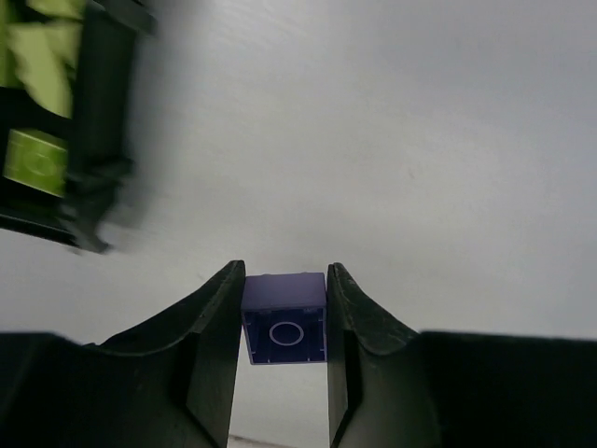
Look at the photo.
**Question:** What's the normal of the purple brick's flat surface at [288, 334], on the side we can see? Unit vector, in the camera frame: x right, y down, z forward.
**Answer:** (0.03, 0.42, -0.91)

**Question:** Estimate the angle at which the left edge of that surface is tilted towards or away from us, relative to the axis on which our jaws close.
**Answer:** 2 degrees towards

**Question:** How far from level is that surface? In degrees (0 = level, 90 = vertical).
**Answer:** 8 degrees

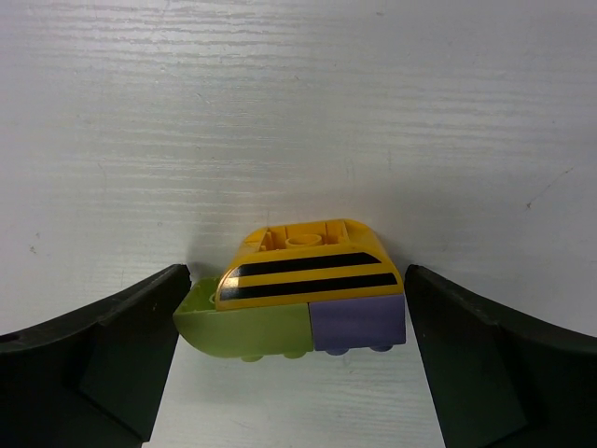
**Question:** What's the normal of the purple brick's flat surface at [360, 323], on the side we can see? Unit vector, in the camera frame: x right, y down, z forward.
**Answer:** (-0.04, 0.26, -0.96)

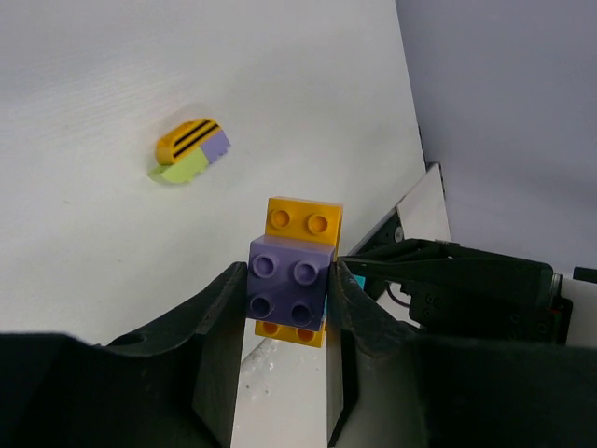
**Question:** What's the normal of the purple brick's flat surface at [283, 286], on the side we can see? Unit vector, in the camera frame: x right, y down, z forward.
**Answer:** (-0.12, 0.06, -0.99)

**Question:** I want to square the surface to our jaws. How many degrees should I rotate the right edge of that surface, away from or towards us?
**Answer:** Turn it 7 degrees away from us

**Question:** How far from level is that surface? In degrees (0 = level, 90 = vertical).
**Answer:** 53 degrees

